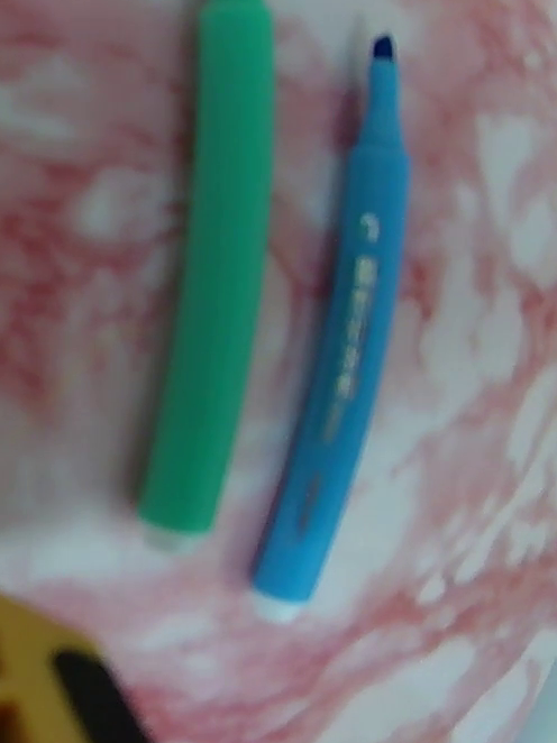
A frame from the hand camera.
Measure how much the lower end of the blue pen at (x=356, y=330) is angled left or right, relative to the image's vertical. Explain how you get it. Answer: Ends: lower (x=270, y=611); upper (x=382, y=36)
Result: 11° left
